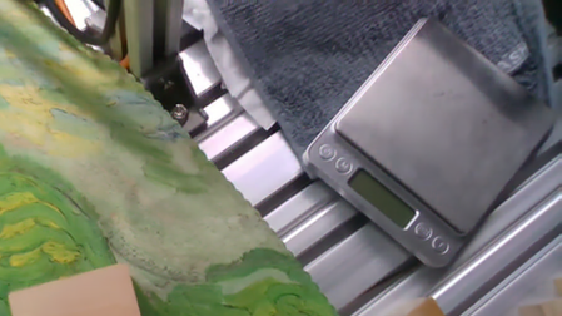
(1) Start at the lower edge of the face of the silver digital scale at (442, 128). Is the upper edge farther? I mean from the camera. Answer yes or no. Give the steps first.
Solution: Normal (right, down, forward): (0.22, -0.28, -0.93)
Result: yes
